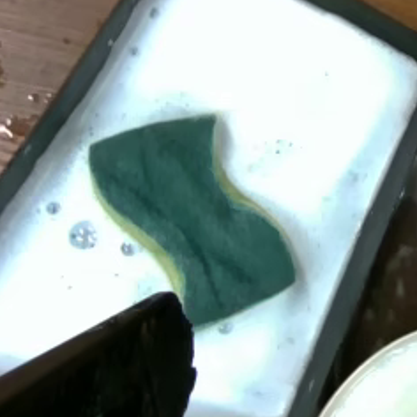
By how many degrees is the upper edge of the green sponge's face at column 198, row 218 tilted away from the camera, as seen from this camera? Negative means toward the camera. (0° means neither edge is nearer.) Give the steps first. Normal (right, down, forward): (0.06, -0.06, -1.00)
Result: 2
